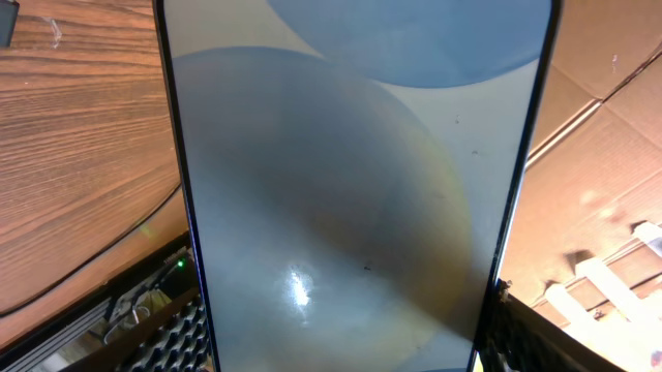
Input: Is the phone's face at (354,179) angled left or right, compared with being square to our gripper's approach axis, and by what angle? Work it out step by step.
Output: Normal (right, down, forward): [-0.03, 0.37, -0.93]
Fingers: [0.01, -0.44, 0.90]
Result: 1° left
